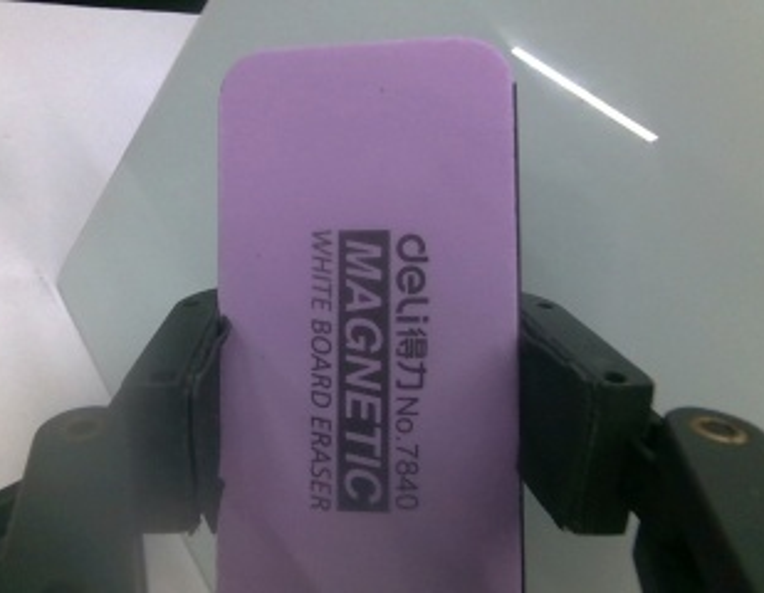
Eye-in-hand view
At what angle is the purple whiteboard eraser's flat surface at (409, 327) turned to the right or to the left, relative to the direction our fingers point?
left by 10 degrees
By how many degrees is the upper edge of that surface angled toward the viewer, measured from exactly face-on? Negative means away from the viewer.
0
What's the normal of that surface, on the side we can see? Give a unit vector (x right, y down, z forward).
x=-0.04, y=-0.06, z=-1.00
